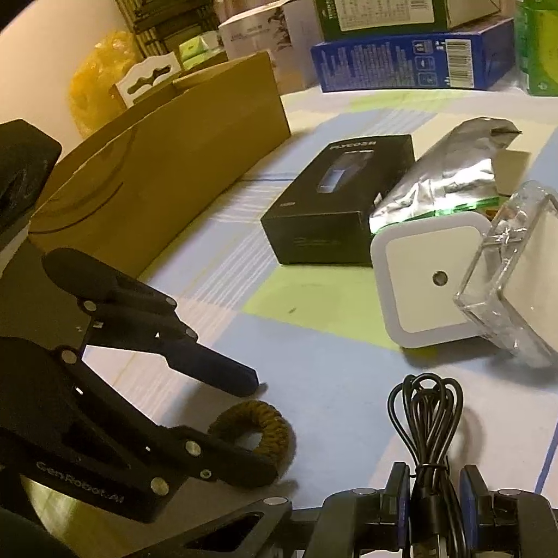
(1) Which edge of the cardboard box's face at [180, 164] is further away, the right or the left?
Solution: Right.
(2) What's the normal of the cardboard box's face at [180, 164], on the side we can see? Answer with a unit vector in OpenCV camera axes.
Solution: x=0.74, y=0.18, z=-0.64
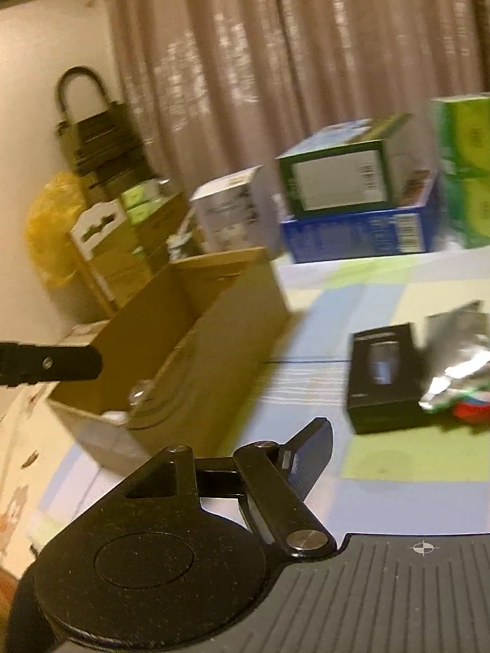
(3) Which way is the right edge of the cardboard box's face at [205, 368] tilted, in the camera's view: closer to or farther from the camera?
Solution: Farther.
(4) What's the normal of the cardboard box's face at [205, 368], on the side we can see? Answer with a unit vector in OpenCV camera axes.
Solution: x=0.81, y=-0.01, z=-0.59
